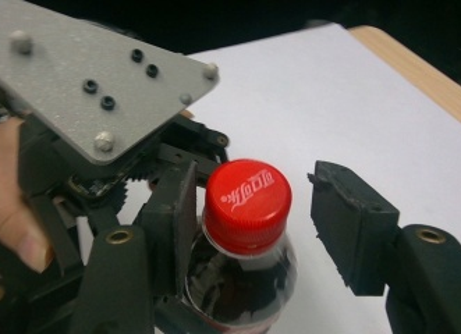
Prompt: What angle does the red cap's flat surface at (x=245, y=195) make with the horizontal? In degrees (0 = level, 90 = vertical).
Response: 1°.

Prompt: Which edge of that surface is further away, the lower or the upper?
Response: Upper.

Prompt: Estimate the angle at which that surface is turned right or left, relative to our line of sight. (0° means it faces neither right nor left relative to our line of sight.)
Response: 5° right.

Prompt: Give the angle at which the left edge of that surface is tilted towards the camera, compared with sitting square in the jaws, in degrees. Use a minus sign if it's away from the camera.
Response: 1

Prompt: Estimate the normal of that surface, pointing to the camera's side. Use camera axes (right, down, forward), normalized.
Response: (0.03, -0.60, -0.80)

